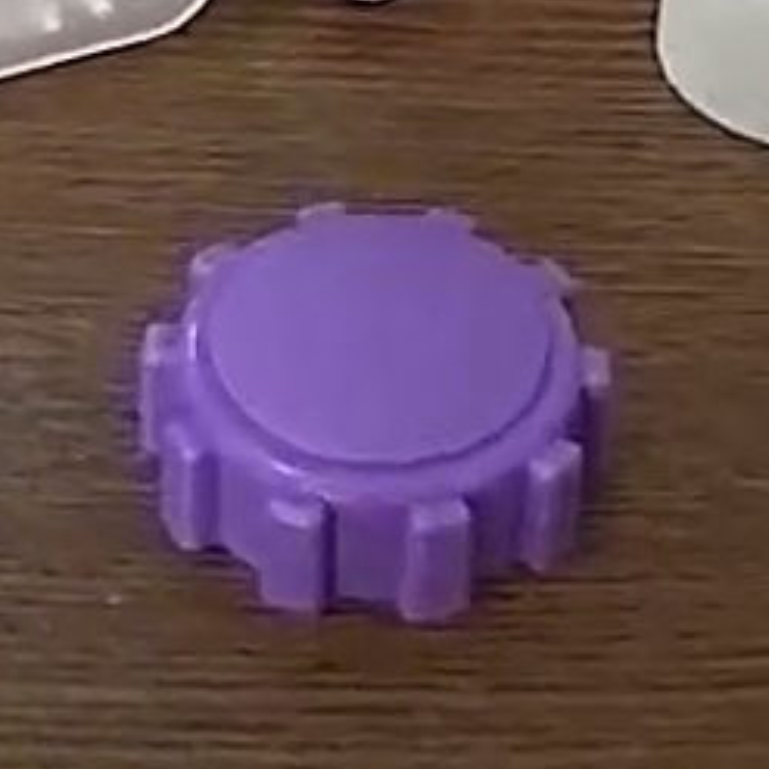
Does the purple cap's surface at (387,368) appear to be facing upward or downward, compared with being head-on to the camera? upward
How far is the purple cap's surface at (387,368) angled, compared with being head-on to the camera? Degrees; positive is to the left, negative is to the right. -3
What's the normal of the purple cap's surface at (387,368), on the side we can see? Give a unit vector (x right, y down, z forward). (0.04, -0.69, -0.72)
